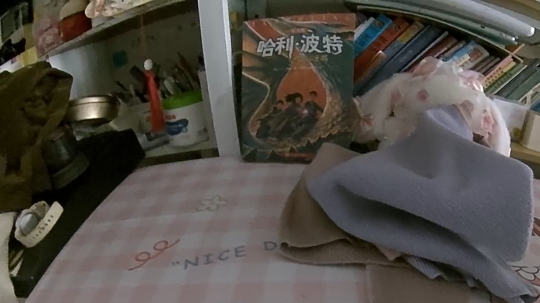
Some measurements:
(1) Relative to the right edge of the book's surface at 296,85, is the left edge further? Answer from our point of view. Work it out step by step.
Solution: Normal (right, down, forward): x=-0.39, y=0.11, z=-0.91
Result: Yes
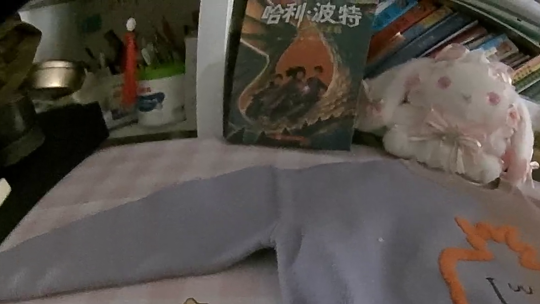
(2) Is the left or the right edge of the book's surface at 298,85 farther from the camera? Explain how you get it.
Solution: Normal (right, down, forward): x=-0.34, y=0.07, z=-0.94
Result: Left
